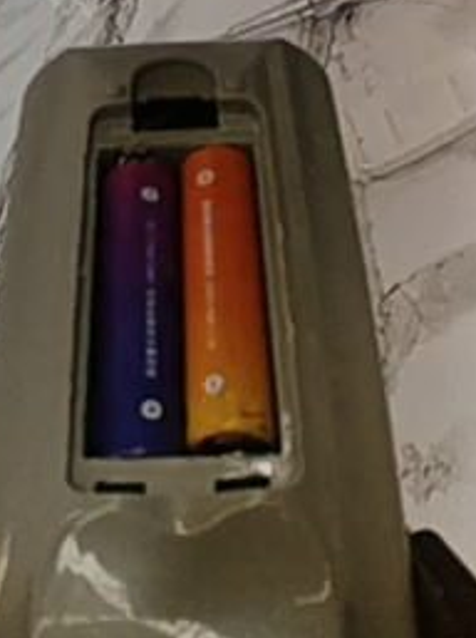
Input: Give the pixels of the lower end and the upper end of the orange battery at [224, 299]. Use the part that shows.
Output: [235, 450] and [211, 149]
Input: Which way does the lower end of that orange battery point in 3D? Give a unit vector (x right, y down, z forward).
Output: x=0.08, y=0.85, z=-0.52
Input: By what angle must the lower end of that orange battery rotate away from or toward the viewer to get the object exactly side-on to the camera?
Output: turn it away from the viewer by 34 deg
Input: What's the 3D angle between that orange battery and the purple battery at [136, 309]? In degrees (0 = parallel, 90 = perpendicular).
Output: 2 deg
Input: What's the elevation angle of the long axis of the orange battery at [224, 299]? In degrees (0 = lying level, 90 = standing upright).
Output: 2 deg
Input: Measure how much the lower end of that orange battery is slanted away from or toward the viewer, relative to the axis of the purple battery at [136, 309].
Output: 0 deg
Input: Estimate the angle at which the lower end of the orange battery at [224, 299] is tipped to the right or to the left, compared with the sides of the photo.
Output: right by 5 deg
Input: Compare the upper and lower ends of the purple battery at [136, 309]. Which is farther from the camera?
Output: upper
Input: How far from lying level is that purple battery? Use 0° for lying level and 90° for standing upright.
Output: 2 deg
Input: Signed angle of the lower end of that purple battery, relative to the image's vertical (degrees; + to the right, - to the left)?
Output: -2
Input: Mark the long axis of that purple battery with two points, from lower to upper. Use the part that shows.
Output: [132, 459] and [141, 159]
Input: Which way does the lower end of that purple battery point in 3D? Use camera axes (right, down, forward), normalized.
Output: x=0.04, y=0.86, z=-0.51
